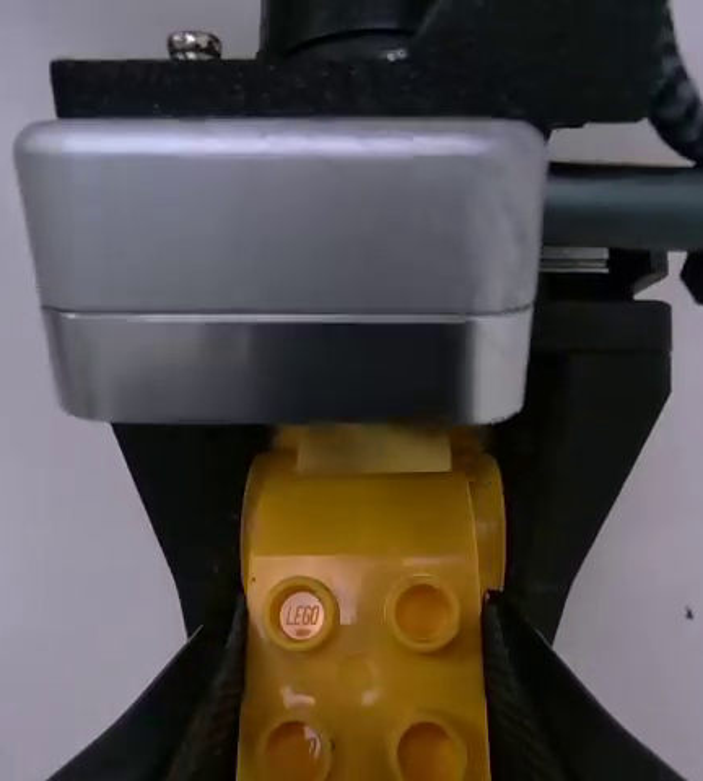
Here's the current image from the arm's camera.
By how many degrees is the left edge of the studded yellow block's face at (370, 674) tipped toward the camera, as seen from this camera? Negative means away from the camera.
-2
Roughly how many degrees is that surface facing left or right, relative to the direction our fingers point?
Left by 3 deg.
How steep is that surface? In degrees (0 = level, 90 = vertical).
7 deg.
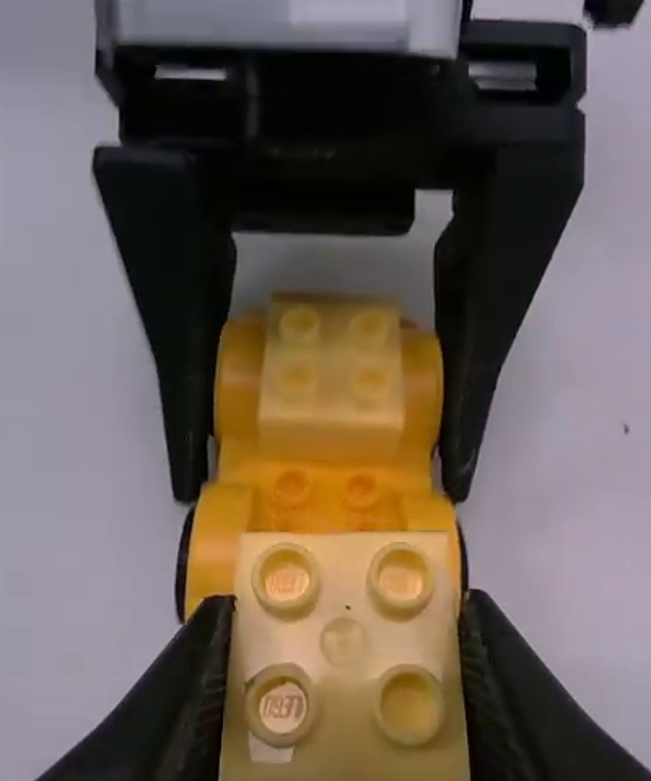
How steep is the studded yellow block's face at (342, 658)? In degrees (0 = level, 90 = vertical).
4 deg.
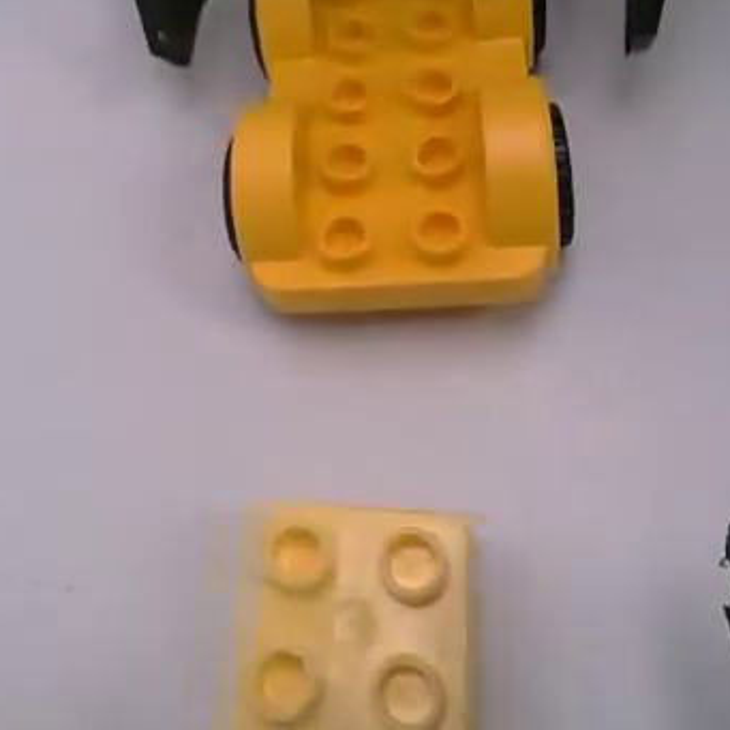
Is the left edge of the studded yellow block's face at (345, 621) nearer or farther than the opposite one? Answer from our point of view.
Farther.
